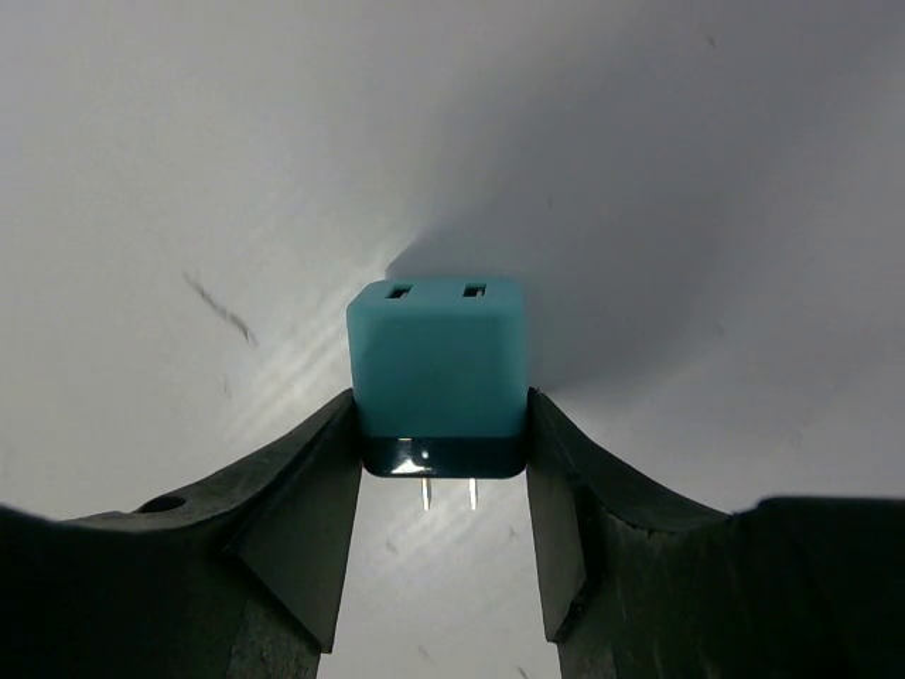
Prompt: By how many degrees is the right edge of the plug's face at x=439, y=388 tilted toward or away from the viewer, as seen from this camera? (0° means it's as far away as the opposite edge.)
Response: toward the viewer by 7 degrees

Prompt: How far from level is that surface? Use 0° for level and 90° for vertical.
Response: 2 degrees

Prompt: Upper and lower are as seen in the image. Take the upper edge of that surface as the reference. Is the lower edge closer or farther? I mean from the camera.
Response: farther

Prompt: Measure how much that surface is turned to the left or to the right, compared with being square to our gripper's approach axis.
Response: to the left by 4 degrees

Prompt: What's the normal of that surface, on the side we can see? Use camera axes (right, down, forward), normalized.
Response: x=-0.09, y=0.33, z=-0.94

